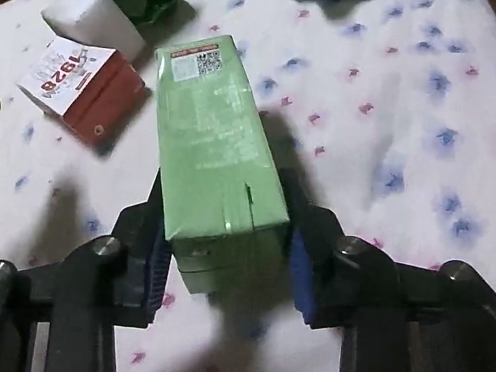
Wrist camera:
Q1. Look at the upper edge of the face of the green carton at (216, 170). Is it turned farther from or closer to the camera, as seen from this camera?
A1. Farther.

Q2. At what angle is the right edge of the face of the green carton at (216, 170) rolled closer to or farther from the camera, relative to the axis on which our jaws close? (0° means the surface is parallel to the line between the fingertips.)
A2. Closer by 7°.

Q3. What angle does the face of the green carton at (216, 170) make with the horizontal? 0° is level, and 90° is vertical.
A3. 16°.

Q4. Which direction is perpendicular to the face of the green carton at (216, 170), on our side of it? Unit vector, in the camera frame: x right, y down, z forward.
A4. [-0.07, -0.55, -0.83]

